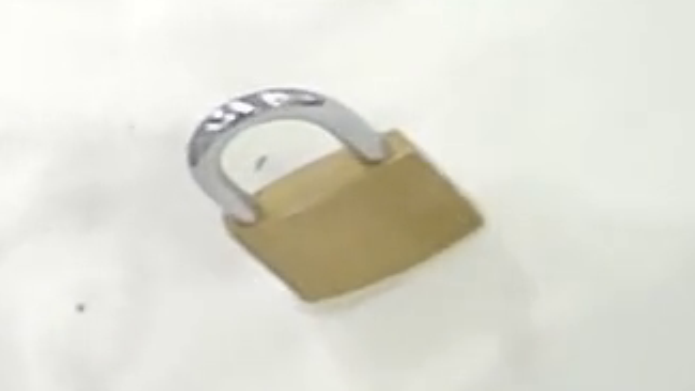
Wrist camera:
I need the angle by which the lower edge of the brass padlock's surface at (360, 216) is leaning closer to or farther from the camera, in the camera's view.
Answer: 41 deg farther
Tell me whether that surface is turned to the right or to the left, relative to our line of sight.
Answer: Right
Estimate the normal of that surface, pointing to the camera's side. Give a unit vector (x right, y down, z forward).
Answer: (0.23, 0.63, -0.74)
